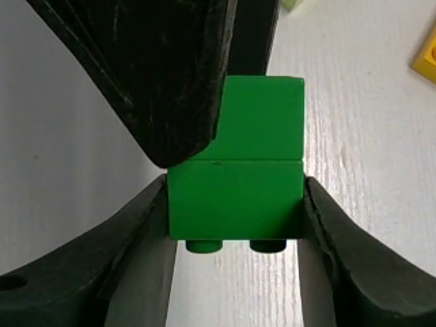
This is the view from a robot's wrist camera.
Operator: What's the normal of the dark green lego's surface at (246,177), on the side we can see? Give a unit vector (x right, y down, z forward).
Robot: (-0.04, 0.14, -0.99)
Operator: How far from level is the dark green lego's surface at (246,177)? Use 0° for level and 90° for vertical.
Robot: 18°
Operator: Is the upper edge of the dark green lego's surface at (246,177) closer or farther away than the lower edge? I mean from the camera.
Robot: closer
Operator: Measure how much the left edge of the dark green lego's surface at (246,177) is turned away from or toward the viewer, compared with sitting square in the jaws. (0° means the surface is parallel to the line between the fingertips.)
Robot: toward the viewer by 2°
